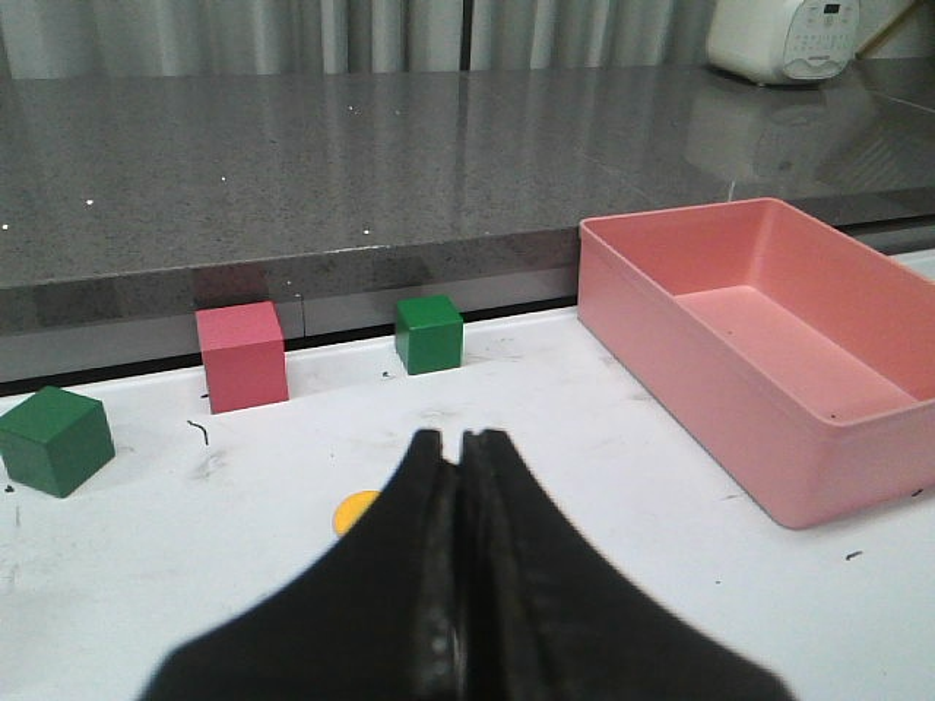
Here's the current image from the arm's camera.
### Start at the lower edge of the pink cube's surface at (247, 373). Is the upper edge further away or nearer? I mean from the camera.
Nearer

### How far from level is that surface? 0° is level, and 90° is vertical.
89 degrees

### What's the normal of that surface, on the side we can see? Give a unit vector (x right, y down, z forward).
[0.36, 0.55, -0.75]

